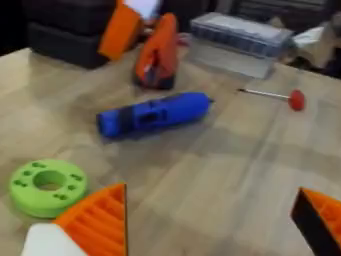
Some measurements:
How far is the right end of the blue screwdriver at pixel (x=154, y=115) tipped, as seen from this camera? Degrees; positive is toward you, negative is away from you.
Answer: -32
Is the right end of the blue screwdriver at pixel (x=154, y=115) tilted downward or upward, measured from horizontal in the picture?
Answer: up
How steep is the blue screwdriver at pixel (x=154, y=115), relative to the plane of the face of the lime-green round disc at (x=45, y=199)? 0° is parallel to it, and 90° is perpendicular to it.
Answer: 1 degree
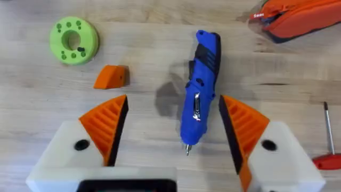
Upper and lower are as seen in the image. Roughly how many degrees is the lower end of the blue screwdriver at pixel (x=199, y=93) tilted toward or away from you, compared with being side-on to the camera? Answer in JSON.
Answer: {"direction": "away", "degrees": 1}
